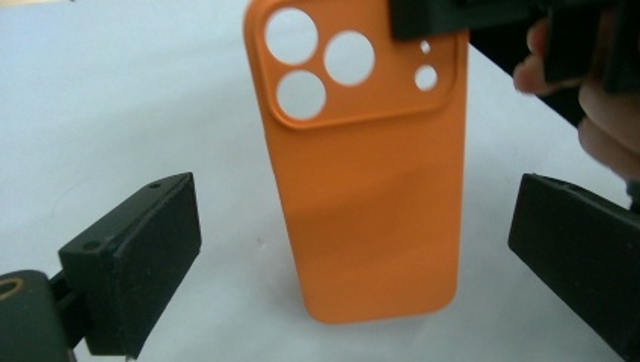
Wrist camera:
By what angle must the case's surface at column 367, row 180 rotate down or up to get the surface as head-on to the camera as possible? Turn it up by 26°.
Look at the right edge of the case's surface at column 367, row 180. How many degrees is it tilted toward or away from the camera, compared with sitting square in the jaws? Away by 4°.
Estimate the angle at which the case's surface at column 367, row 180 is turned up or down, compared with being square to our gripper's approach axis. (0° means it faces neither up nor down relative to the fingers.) Down by 8°.
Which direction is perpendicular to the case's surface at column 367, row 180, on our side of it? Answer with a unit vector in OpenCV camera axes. (0.07, 0.44, -0.90)
